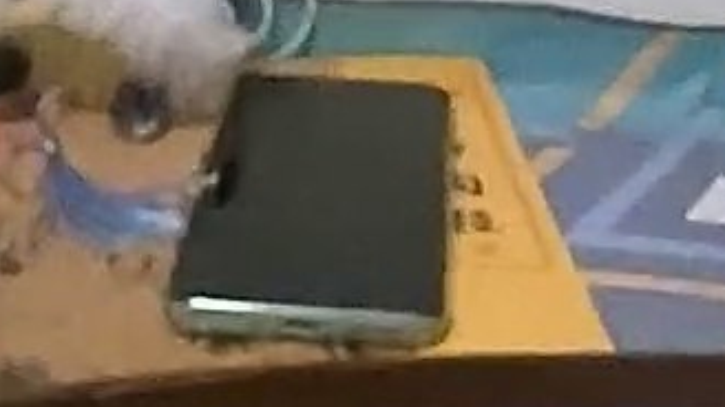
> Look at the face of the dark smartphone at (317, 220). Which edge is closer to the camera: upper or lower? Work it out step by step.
Normal (right, down, forward): x=0.14, y=-0.90, z=-0.42
Result: lower
